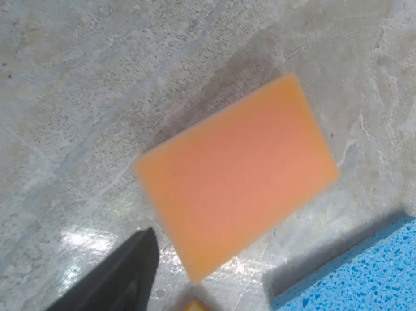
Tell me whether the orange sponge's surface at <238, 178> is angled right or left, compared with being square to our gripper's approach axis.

right

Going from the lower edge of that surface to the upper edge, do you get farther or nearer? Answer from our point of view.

nearer

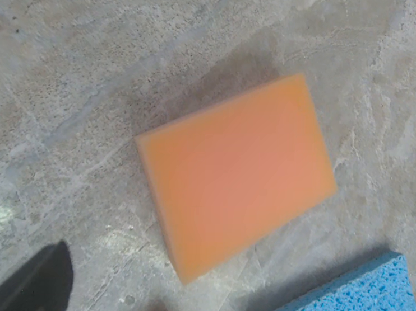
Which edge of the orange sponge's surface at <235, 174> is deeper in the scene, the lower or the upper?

lower

